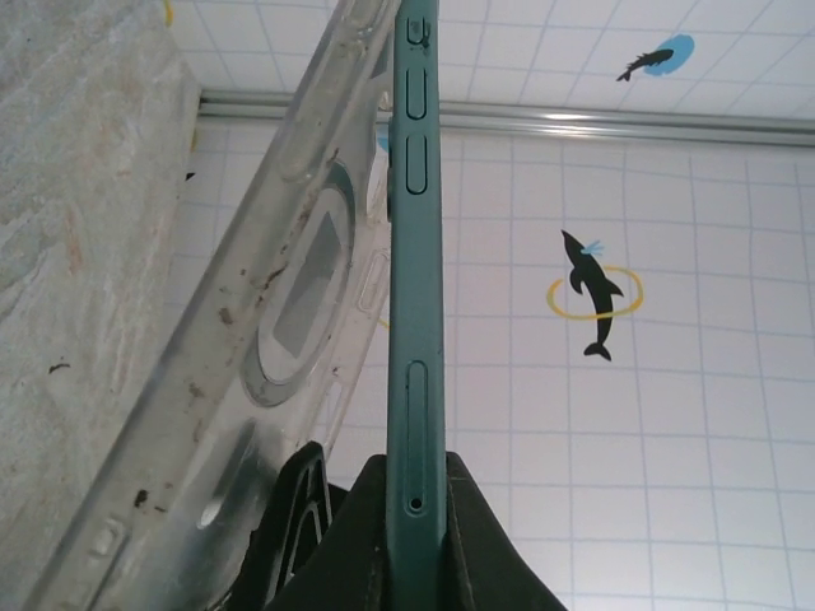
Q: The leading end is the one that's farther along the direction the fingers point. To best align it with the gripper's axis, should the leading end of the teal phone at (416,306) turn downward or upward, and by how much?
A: Turn it 46° downward.
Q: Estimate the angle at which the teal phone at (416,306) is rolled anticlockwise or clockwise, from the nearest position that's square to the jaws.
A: 1° clockwise.
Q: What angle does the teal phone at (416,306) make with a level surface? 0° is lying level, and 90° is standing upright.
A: 2°.
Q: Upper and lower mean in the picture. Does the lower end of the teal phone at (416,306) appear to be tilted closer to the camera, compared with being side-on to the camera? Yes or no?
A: Yes.
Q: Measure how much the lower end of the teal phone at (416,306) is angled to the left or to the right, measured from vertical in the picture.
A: 0°.
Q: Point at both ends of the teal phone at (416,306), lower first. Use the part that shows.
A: (415,610) and (418,0)
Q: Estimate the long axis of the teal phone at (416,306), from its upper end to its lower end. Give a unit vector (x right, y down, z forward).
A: [-0.01, 0.96, -0.29]
